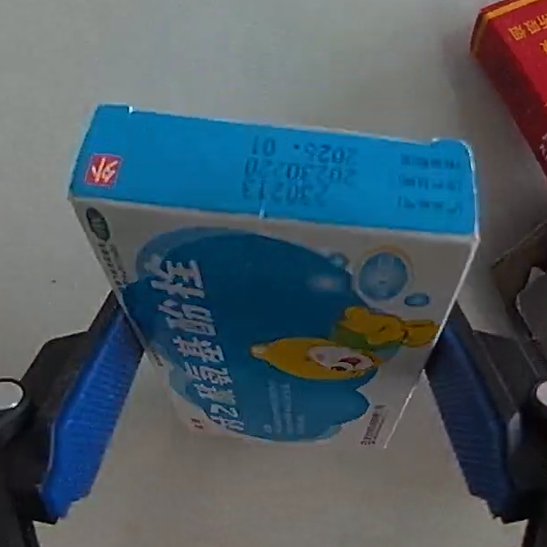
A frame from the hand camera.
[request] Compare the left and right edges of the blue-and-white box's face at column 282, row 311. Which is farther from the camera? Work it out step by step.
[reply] Normal (right, down, forward): x=-0.14, y=0.81, z=-0.56
Result: The left edge.
